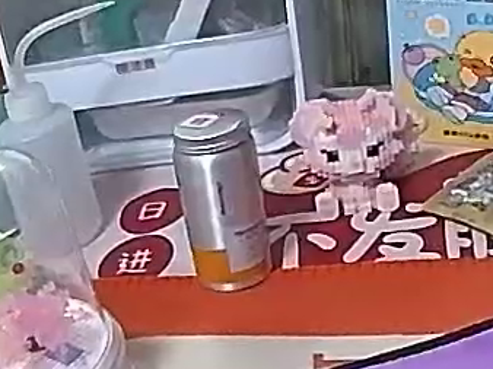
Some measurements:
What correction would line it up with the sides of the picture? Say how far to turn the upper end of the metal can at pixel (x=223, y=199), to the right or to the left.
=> Turn it 7 degrees right
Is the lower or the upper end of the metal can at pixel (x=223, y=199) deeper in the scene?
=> Lower
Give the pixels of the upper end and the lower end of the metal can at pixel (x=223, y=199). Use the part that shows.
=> (x=211, y=107) and (x=235, y=290)
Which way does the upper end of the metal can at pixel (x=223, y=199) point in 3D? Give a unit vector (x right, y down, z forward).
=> [-0.12, -0.92, -0.37]
